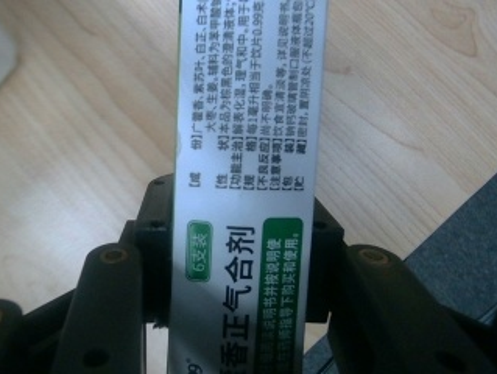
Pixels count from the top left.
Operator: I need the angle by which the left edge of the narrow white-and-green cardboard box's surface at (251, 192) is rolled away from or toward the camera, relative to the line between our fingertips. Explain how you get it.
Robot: Normal (right, down, forward): (0.13, 0.09, -0.99)
Line between the fingertips: (0.98, 0.01, 0.18)
Result: 3 degrees away from the camera
